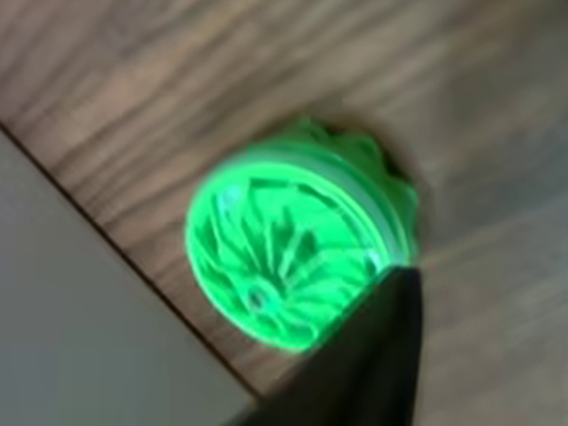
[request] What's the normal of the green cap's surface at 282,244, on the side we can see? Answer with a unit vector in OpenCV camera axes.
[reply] [-0.45, 0.45, -0.78]
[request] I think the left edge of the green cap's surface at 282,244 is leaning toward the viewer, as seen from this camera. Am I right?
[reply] nope
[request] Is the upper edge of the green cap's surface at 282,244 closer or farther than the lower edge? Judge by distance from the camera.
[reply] closer
